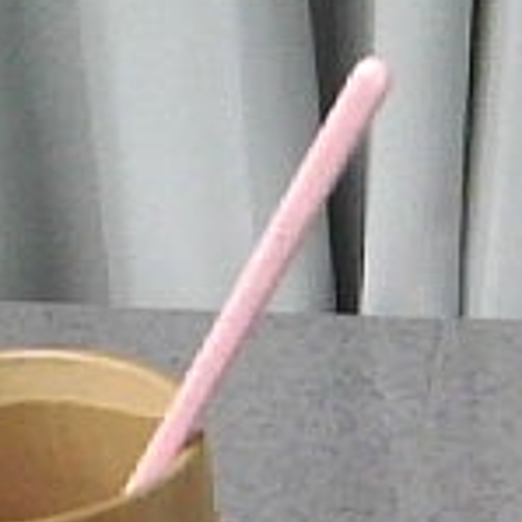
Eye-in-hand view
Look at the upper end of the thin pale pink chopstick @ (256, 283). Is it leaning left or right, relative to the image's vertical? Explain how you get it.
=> Ends: upper (382, 60); lower (134, 497)
Result: Right.
